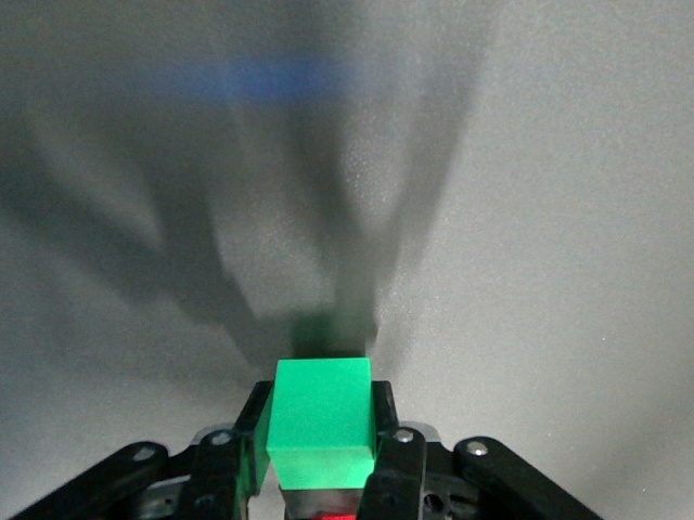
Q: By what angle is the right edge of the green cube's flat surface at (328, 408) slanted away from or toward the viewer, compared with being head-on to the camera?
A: 2 degrees toward
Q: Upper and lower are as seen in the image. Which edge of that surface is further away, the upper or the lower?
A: Upper
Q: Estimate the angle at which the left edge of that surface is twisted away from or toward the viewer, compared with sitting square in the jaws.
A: 1 degree toward
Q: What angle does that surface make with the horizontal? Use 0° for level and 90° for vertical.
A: 90 degrees
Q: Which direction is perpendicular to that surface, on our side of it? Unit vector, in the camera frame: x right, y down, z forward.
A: (0.00, -0.80, -0.60)
